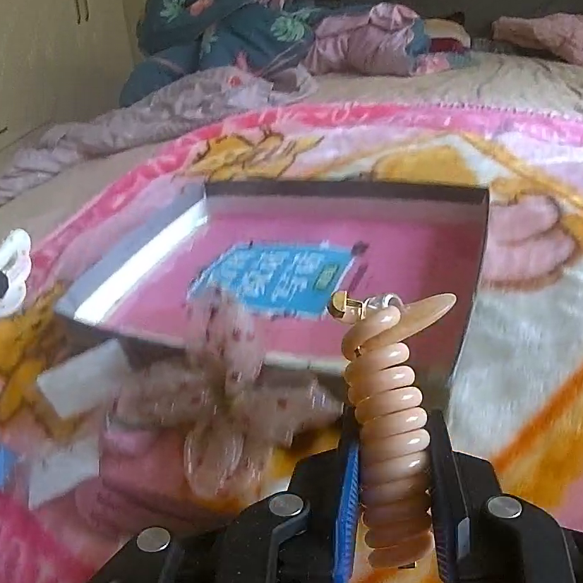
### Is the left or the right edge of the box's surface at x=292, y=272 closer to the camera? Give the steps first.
Normal (right, down, forward): x=-0.21, y=-0.79, z=-0.57
Result: right

